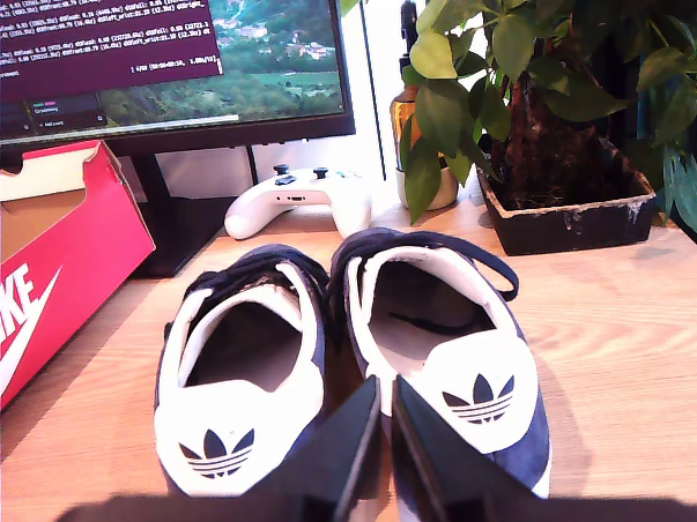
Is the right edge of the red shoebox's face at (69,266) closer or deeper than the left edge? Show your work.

Normal (right, down, forward): (0.98, -0.08, -0.19)
Result: deeper

